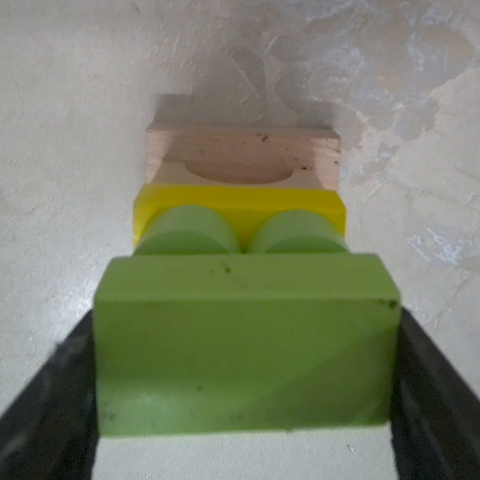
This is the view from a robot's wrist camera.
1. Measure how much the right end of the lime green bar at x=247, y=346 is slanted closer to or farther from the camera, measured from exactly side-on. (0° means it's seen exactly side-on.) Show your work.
Ends: right x=406, y=343; left x=87, y=350
Axis, left to right (right, down, forward): [1.00, -0.01, 0.03]
Result: 3° farther from the camera
